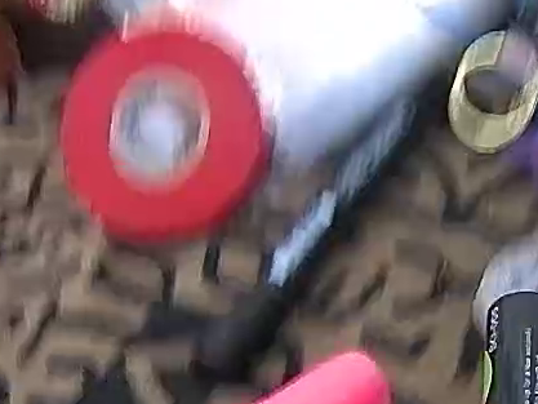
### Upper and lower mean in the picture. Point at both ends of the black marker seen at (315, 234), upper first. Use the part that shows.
(421, 91) and (213, 381)

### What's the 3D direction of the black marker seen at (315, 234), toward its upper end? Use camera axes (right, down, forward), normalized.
x=0.51, y=-0.66, z=0.54

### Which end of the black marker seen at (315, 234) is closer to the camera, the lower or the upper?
the lower end

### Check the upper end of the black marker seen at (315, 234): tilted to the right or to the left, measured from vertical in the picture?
to the right

